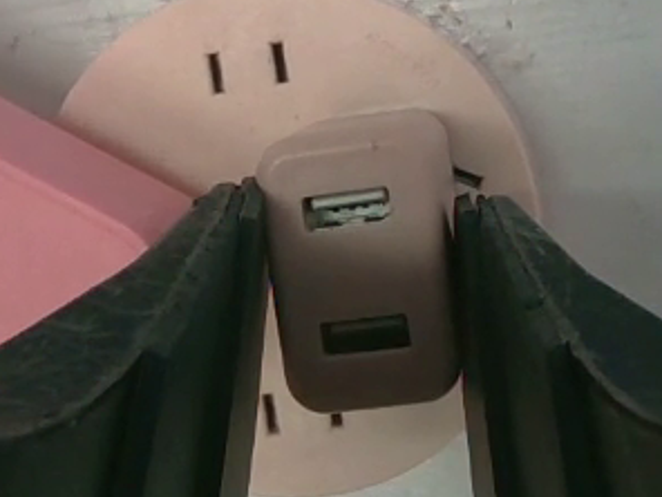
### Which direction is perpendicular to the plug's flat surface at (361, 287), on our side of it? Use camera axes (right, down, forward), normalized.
(-0.13, 0.26, -0.96)

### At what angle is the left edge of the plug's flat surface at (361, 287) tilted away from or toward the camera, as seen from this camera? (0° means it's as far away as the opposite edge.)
Away from the camera by 6°

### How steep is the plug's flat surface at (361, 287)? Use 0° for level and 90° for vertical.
6°

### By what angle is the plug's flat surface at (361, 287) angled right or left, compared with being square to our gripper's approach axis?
Left by 7°

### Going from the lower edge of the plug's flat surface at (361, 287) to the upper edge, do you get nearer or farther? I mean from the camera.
Nearer

